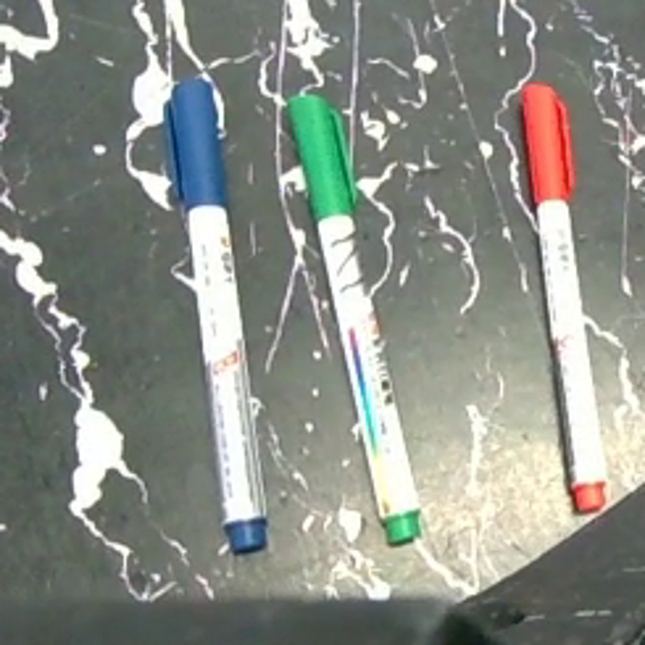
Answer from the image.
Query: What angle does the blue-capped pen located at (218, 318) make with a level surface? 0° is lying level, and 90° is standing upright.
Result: 1°.
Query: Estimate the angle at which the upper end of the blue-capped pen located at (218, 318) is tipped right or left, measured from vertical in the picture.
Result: 8° left.
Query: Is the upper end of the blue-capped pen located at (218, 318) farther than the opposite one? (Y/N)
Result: Y
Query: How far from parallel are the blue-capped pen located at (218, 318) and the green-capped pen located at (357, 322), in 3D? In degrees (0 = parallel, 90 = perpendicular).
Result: 3°.
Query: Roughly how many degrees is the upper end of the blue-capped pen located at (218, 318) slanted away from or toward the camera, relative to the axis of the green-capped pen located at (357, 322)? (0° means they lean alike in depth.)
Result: 1° toward.
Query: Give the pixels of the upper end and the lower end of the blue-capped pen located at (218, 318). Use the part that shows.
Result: (187, 80) and (251, 552)
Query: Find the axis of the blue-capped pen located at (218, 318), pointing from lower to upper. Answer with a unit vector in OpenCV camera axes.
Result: [-0.14, -0.95, 0.29]
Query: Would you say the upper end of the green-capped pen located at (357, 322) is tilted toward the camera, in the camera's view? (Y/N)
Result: N
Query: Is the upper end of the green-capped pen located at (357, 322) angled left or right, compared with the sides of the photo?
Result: Left.
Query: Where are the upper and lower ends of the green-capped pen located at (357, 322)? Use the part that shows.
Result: (309, 94) and (406, 543)
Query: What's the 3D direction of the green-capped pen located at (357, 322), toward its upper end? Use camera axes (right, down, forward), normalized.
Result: [-0.18, -0.94, 0.30]
